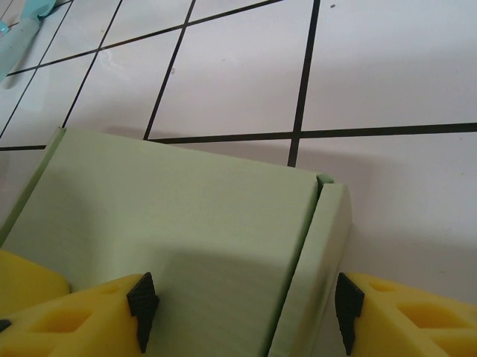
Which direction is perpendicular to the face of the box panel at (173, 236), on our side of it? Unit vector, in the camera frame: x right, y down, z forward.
[-0.39, -0.38, -0.84]
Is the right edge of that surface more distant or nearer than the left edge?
Nearer.
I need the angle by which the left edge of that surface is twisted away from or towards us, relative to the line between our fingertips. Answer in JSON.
{"direction": "away", "degrees": 22}
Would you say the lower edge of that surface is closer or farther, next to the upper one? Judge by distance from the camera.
Closer.
